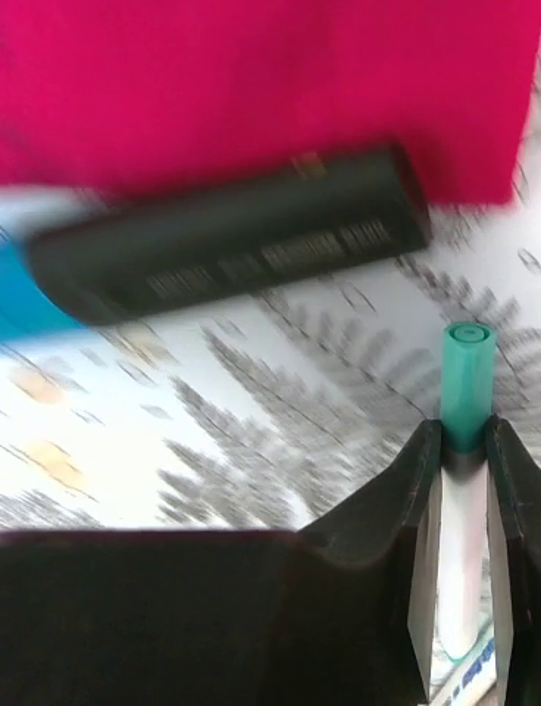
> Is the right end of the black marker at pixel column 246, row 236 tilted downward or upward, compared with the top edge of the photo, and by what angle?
Up by 15°.
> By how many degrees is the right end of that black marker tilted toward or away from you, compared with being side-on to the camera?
Toward by 30°.
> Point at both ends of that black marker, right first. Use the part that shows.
column 422, row 190 and column 38, row 291
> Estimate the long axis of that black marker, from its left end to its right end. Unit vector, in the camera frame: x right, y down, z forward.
(0.86, -0.20, -0.47)
